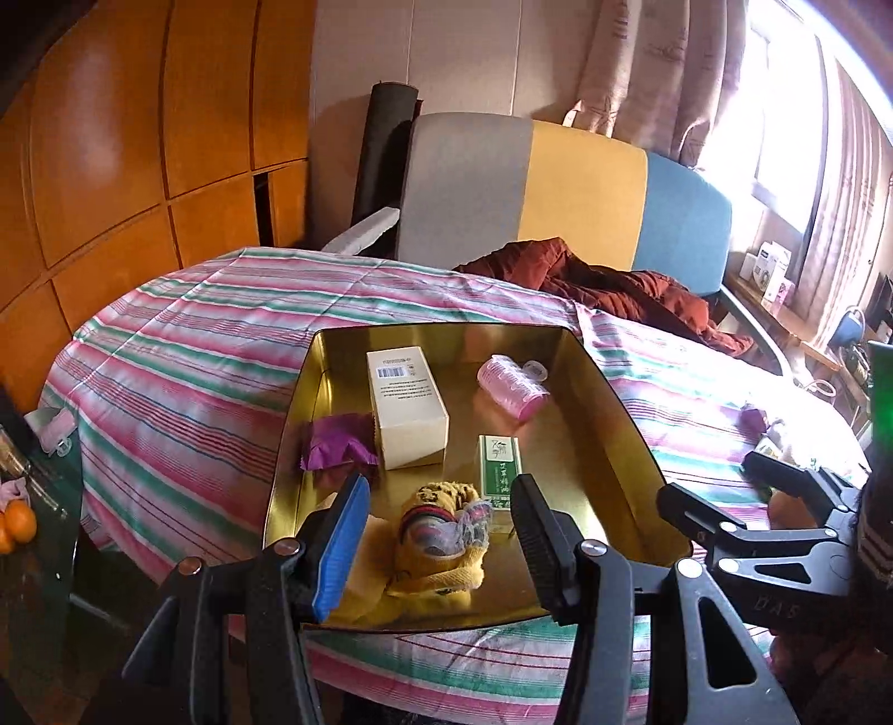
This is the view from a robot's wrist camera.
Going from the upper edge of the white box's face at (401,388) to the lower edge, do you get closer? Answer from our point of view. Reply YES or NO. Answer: YES
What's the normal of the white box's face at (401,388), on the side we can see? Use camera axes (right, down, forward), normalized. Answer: (0.07, -0.80, -0.60)
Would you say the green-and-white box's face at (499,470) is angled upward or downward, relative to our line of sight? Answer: Upward
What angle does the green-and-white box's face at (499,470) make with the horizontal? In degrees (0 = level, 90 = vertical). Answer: 5 degrees
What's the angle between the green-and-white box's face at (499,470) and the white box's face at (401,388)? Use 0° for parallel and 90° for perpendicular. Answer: 4 degrees
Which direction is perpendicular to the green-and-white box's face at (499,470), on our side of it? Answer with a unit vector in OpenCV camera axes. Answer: (0.06, -0.83, -0.55)
